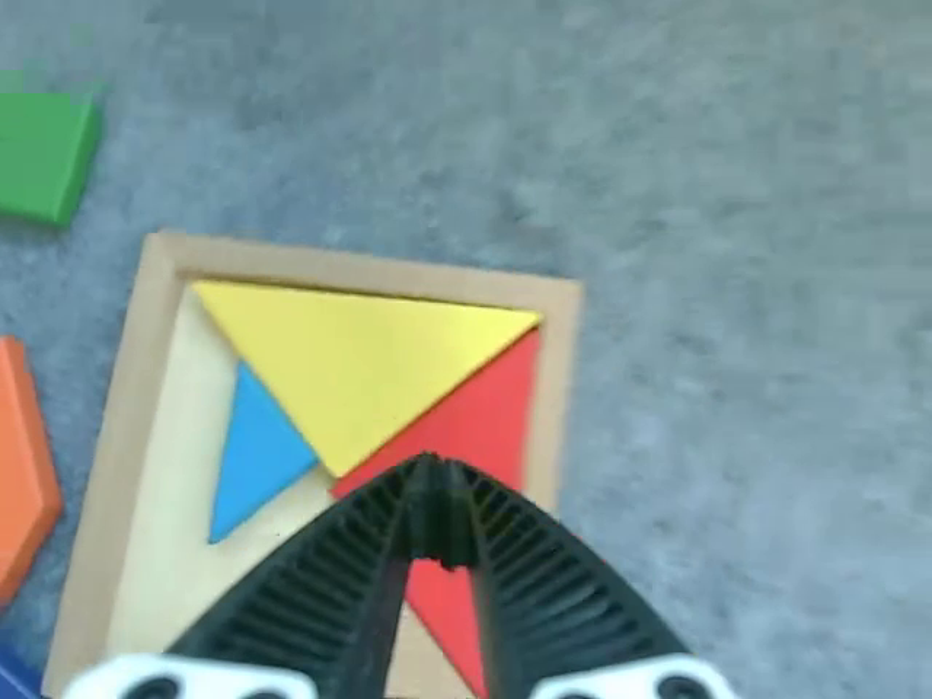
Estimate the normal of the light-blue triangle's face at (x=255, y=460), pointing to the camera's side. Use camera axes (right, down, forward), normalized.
x=-0.02, y=-0.19, z=-0.98
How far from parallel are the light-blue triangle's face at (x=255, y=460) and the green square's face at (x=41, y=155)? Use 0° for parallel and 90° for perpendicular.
3°
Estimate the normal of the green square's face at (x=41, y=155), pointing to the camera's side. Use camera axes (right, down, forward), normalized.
x=0.02, y=-0.15, z=-0.99
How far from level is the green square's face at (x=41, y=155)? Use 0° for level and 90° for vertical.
2°
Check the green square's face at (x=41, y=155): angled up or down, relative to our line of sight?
Up
